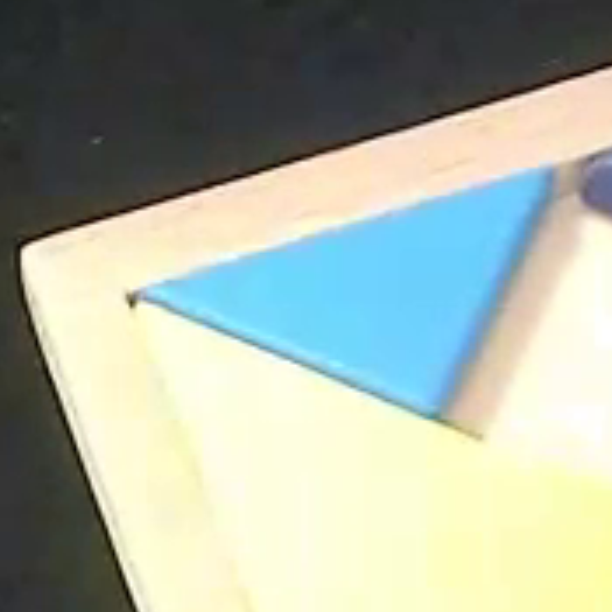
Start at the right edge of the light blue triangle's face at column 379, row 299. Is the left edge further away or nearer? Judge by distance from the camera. nearer
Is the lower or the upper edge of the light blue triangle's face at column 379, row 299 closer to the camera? lower
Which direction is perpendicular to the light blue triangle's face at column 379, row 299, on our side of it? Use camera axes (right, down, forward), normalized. [0.13, -0.53, -0.84]
